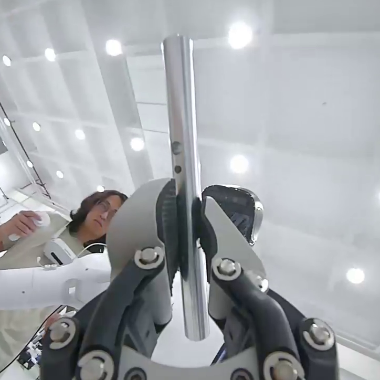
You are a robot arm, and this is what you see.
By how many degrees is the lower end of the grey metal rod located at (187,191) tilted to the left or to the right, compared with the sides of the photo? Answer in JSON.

{"direction": "right", "degrees": 4}

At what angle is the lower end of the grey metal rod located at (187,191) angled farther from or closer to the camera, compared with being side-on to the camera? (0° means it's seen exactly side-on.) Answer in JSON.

{"direction": "farther", "degrees": 8}

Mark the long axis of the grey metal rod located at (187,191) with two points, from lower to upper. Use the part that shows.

(197,340) and (177,35)

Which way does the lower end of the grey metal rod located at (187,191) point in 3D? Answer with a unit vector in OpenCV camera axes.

[0.06, 0.99, 0.09]

